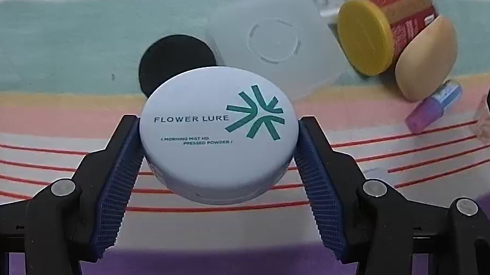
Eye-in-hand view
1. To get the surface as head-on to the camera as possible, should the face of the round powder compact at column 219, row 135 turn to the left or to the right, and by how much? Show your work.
Normal (right, down, forward): x=0.09, y=-0.43, z=-0.90
Result: turn it left by 2 deg
